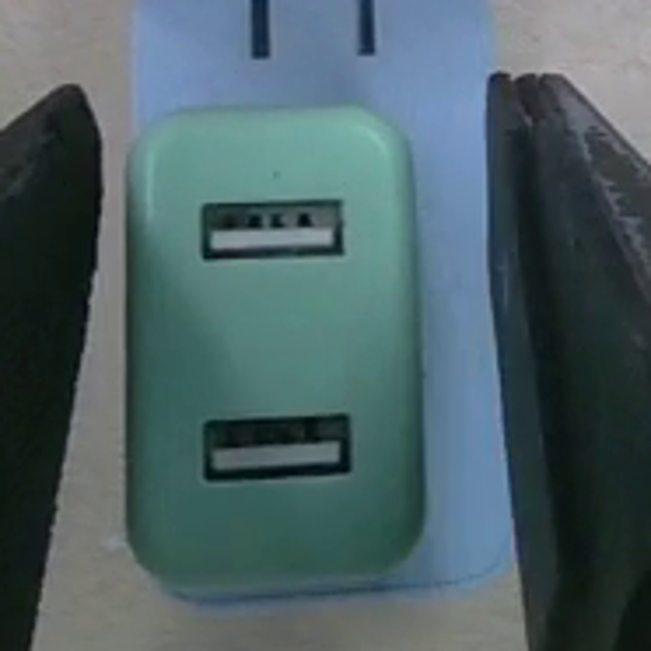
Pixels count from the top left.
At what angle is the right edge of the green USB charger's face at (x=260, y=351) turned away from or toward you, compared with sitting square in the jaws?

away by 4 degrees

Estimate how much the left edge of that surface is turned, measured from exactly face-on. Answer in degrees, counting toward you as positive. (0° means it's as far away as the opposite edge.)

0

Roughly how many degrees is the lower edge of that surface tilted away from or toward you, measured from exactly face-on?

away by 2 degrees

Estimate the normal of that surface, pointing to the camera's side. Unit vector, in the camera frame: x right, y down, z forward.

(0.04, 0.02, -1.00)

